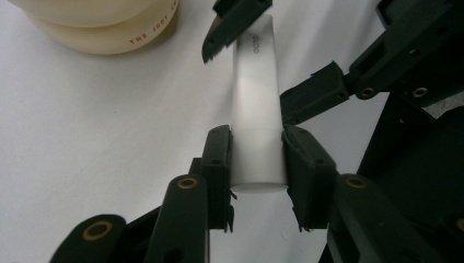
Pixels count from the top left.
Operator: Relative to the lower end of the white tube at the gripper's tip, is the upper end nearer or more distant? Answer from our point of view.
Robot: More distant.
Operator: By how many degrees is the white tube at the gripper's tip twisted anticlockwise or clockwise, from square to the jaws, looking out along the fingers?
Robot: Clockwise by 2 deg.
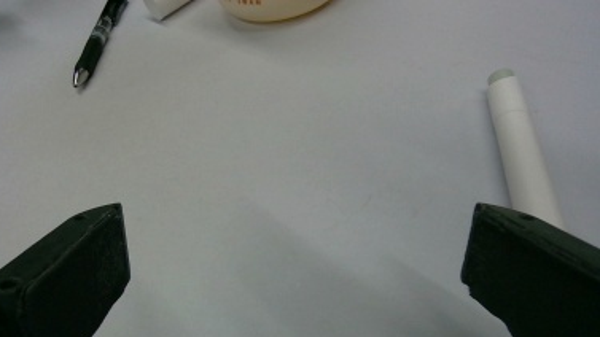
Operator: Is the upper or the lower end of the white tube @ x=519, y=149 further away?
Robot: Upper.
